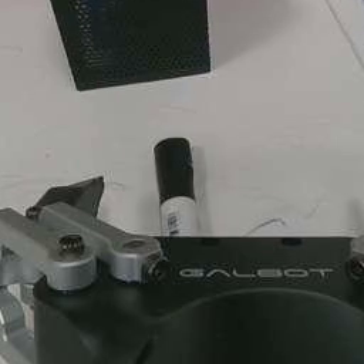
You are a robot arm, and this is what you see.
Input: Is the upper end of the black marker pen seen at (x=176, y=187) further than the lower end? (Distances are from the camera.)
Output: yes
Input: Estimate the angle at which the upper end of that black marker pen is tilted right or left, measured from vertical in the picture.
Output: left by 7°
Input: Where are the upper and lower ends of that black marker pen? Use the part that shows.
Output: (x=169, y=138) and (x=182, y=237)
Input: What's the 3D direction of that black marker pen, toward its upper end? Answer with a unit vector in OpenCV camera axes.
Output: (-0.12, -0.79, 0.60)
